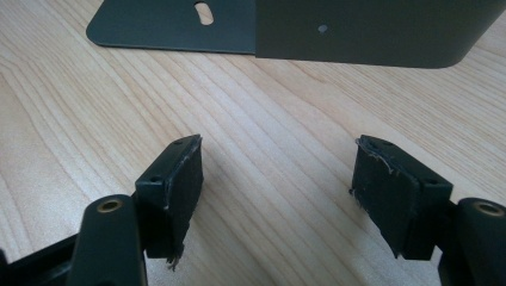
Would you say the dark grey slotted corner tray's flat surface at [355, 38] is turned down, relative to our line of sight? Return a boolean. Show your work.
Normal (right, down, forward): x=-0.07, y=0.86, z=-0.51
Result: true
